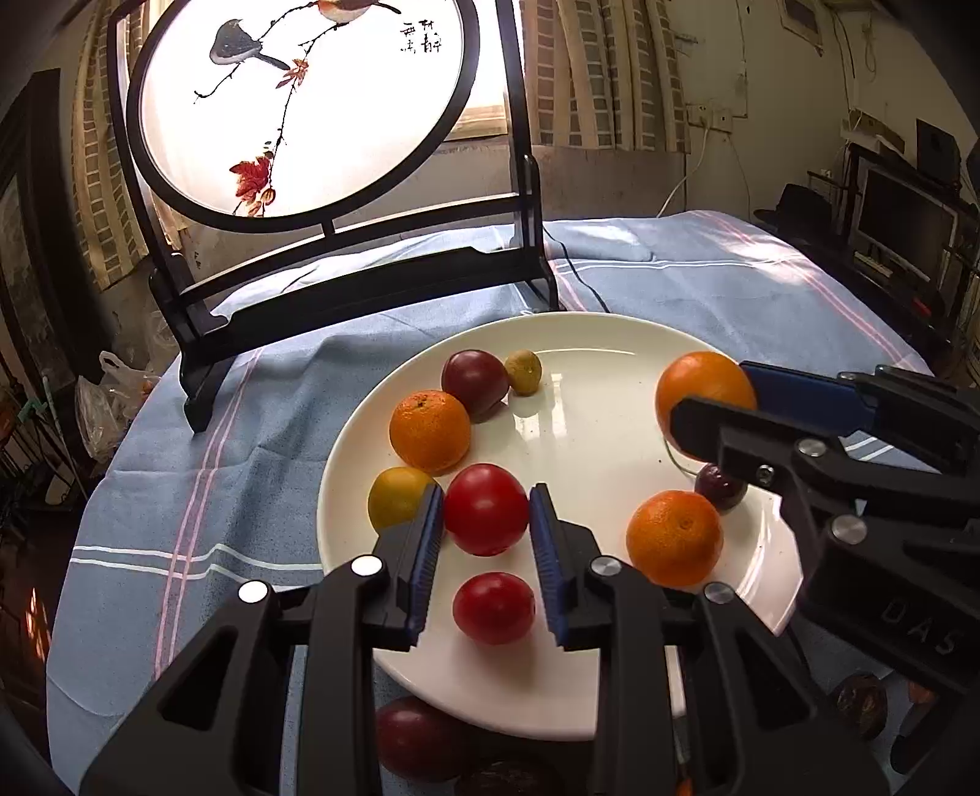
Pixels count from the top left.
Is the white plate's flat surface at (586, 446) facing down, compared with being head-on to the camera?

No.

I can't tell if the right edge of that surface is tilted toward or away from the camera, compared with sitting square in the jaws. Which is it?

Toward.

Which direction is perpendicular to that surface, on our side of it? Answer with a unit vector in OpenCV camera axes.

(-0.13, -0.72, -0.68)

